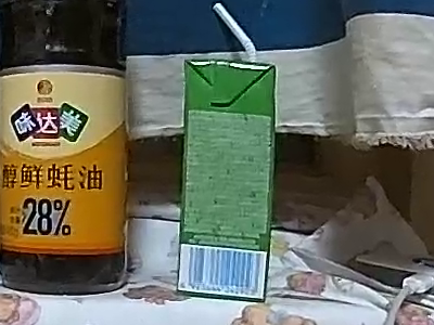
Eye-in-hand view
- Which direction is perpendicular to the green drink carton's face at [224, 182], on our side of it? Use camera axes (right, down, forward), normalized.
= (-0.01, -0.02, -1.00)
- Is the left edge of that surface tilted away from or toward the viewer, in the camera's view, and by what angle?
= 0 degrees.
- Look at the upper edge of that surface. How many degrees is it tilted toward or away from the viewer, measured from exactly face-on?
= 0 degrees.
